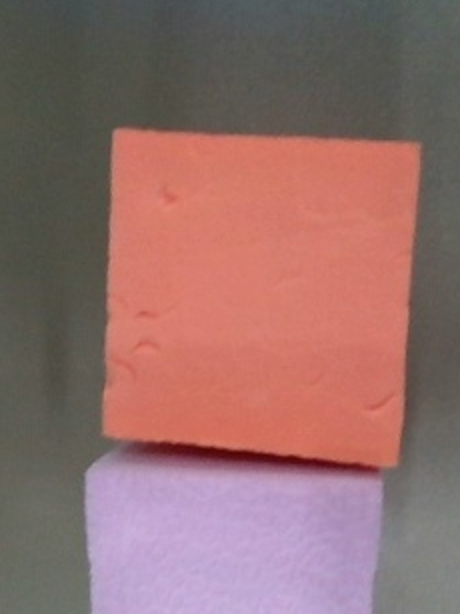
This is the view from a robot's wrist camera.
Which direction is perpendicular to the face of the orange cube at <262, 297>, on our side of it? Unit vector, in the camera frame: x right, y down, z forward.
x=-0.24, y=0.01, z=-0.97

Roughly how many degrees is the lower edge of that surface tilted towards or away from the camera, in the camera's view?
0°

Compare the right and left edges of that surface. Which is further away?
Left

